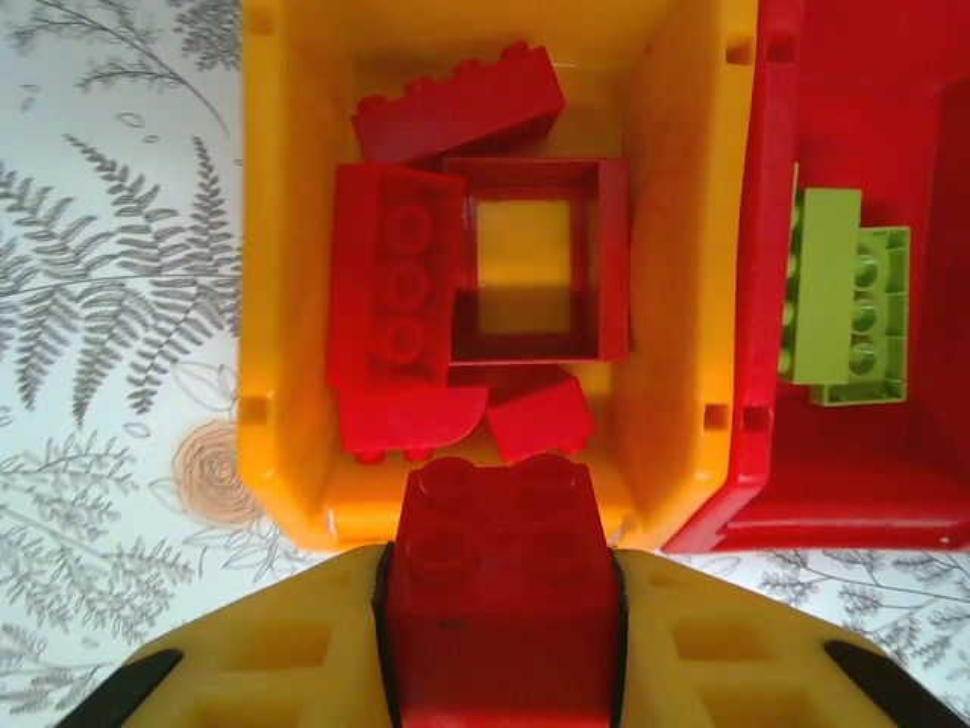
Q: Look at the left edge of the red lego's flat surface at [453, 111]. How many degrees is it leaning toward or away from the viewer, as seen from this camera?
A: toward by 1 deg
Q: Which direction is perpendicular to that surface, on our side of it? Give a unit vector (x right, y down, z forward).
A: x=0.06, y=0.07, z=-1.00
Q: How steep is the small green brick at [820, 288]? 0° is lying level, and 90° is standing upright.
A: 1 deg
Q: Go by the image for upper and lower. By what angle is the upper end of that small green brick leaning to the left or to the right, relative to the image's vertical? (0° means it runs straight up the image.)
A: right by 5 deg
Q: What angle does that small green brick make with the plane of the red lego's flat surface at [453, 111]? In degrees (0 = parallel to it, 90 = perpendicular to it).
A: 2 deg
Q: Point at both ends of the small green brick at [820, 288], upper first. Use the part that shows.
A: [829, 187] and [811, 384]
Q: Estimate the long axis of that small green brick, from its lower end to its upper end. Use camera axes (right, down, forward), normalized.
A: x=0.03, y=-0.99, z=-0.10
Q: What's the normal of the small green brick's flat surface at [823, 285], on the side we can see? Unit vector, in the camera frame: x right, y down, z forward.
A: x=0.05, y=0.10, z=-0.99
